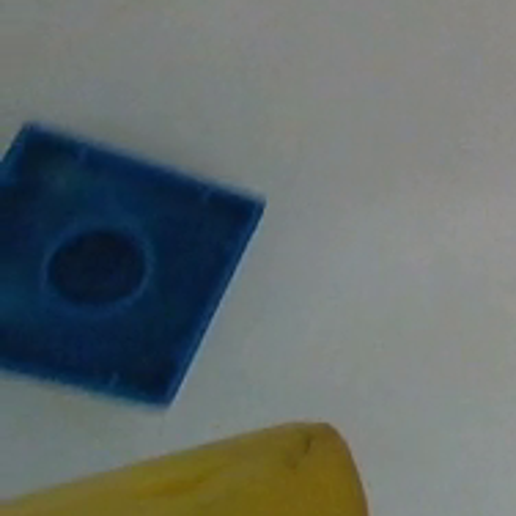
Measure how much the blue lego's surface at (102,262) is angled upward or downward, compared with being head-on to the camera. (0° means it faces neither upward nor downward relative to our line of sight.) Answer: 4 degrees down
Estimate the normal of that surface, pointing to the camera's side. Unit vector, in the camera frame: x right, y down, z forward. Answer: [0.06, 0.07, -1.00]
